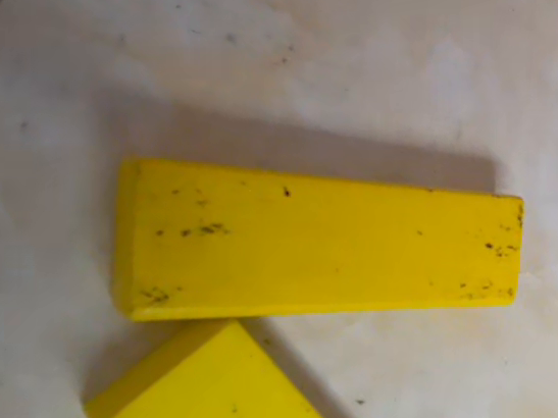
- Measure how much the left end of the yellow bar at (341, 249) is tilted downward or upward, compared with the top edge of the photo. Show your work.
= Ends: left (115, 239); right (521, 256)
Result: 2 deg upward
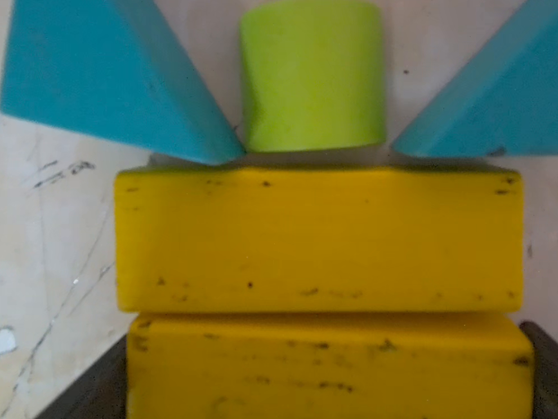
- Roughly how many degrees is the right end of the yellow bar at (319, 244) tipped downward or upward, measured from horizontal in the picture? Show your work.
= Ends: right (530, 237); left (108, 251)
Result: 2 deg upward
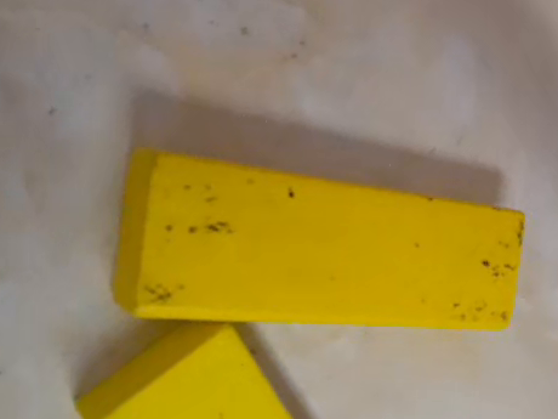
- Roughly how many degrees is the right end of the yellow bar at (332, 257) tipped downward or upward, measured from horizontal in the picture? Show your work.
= Ends: right (518, 281); left (120, 229)
Result: 8 deg downward
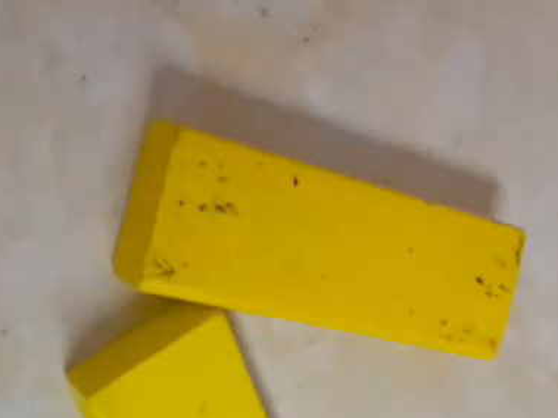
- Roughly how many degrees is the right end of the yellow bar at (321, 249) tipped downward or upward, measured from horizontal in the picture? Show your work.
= Ends: right (510, 307); left (131, 191)
Result: 17 deg downward
